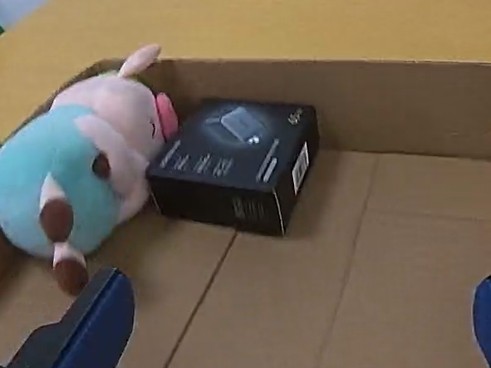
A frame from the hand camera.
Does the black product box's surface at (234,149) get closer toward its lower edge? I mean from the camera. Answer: Yep.
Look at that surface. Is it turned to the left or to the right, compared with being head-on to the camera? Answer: Left.
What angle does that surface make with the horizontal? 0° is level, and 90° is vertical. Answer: 2 degrees.
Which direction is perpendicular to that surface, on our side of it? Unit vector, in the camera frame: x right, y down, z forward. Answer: (-0.16, -0.74, -0.65)
